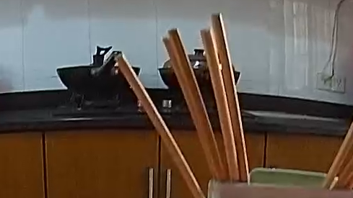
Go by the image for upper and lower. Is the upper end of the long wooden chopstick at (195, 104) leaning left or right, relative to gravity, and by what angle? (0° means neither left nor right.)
20° left.
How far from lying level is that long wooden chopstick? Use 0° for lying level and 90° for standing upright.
62°.
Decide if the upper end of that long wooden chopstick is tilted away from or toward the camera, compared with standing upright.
Toward the camera.
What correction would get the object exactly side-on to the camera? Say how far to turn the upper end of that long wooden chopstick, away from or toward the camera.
Turn it 20° away from the camera.
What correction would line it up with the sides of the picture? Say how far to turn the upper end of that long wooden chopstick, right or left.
Turn it 19° right.
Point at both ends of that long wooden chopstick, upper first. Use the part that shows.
(168, 30) and (220, 180)
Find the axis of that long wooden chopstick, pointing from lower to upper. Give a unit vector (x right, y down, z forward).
x=-0.31, y=-0.90, z=-0.31
